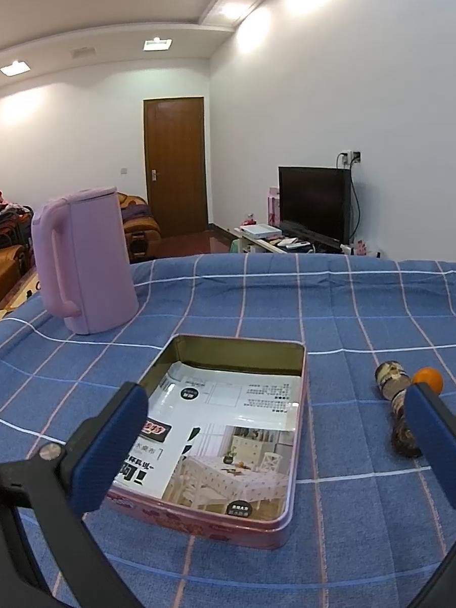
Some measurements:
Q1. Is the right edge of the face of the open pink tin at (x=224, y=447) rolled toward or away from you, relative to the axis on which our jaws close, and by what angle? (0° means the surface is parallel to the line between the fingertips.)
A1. 1° toward

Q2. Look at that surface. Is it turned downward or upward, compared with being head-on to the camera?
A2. Up

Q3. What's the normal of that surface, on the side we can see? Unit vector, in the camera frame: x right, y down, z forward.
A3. [-0.06, -0.90, -0.43]

